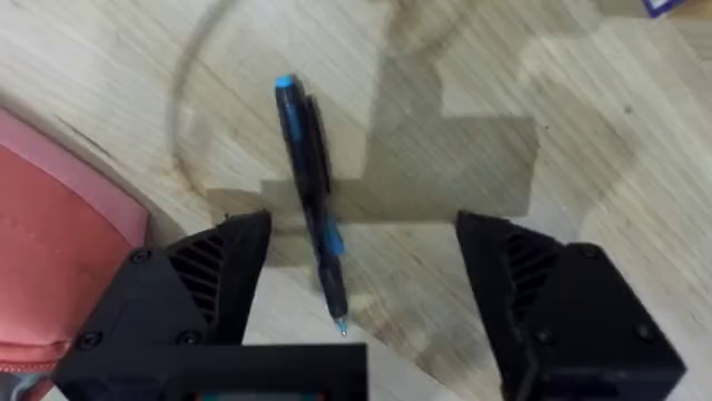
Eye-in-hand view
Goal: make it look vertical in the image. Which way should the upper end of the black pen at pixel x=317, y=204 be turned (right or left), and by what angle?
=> turn it right by 11°
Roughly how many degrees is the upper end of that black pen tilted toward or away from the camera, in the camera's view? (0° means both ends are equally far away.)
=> toward the camera by 30°
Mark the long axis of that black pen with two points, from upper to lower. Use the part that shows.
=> x=292, y=74 and x=343, y=335
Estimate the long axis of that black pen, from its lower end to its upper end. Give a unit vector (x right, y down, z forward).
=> x=-0.13, y=-0.88, z=-0.46
